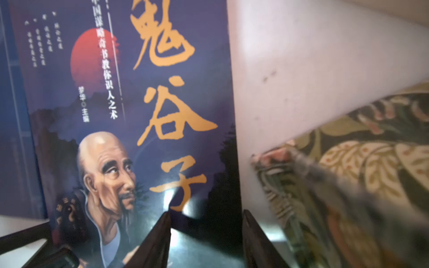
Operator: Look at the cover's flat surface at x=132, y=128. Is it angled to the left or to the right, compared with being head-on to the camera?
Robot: left
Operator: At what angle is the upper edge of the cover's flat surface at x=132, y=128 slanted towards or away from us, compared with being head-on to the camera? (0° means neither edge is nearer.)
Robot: towards by 8 deg
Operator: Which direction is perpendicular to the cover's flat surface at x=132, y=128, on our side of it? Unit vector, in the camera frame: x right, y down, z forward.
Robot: [-0.17, 0.13, -0.98]
